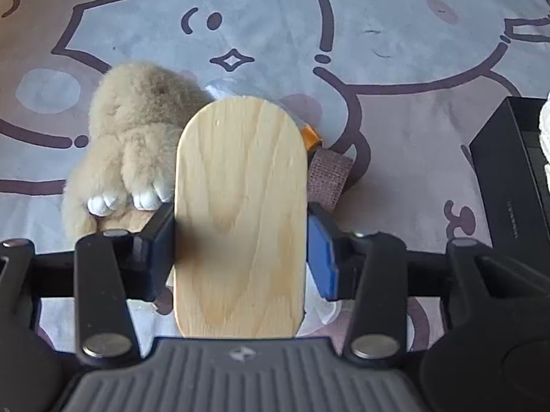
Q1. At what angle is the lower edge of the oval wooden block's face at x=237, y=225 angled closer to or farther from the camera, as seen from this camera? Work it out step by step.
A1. Normal (right, down, forward): x=0.05, y=0.05, z=-1.00
Result: Farther from the camera by 5 degrees

